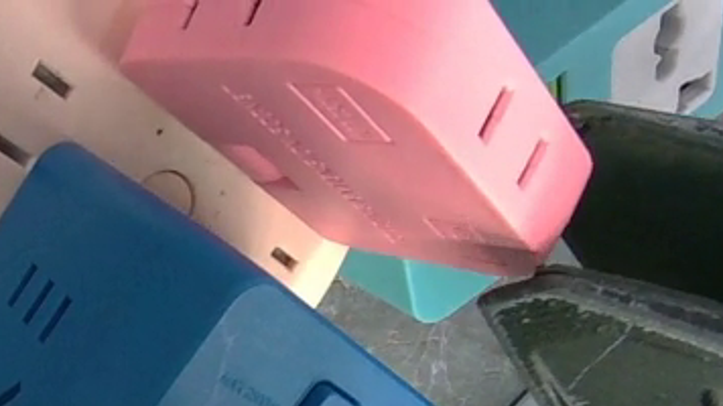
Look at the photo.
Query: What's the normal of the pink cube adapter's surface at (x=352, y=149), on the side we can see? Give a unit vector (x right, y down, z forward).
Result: x=-0.44, y=0.84, z=-0.32
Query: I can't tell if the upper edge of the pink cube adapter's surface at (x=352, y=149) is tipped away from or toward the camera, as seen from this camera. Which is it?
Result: toward
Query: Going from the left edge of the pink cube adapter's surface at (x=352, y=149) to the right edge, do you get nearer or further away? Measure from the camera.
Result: nearer
